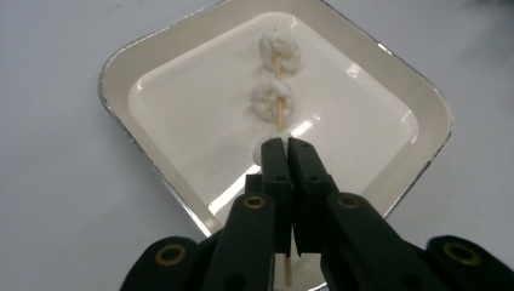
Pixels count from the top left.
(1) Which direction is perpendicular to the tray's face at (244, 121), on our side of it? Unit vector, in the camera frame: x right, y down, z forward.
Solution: x=0.12, y=-0.43, z=-0.89
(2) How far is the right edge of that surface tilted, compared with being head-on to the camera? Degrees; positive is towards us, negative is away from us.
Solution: -5
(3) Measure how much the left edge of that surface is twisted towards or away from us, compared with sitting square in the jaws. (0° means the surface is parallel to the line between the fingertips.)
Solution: 7° towards us.
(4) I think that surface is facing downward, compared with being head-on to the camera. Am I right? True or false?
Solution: False.
